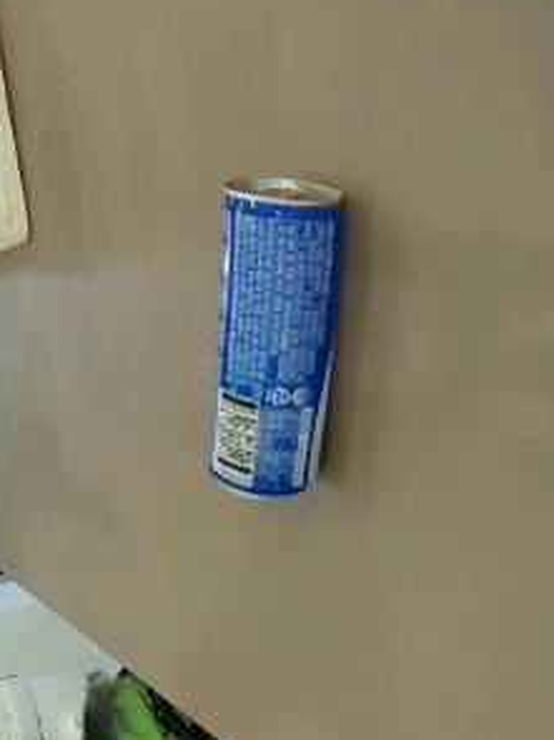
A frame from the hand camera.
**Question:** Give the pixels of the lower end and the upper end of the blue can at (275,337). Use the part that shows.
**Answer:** (257,495) and (285,178)

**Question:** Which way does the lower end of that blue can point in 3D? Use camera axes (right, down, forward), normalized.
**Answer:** x=-0.11, y=0.94, z=0.33

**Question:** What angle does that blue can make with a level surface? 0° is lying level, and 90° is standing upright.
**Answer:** 1°

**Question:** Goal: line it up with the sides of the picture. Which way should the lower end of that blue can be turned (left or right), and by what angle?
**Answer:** turn it right by 5°

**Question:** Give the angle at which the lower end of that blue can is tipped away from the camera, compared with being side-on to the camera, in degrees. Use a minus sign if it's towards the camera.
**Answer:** 18

